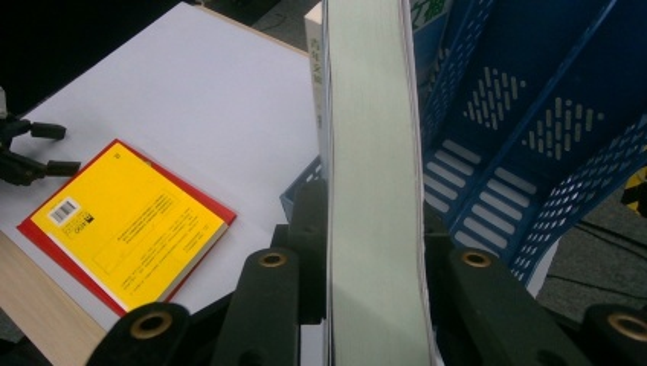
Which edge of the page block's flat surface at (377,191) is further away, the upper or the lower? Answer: upper
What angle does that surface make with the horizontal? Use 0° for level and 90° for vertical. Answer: 15 degrees
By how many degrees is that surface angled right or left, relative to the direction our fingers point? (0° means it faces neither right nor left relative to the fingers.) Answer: 3 degrees left
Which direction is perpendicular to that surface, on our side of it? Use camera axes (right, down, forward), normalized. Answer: x=-0.03, y=-0.24, z=-0.97
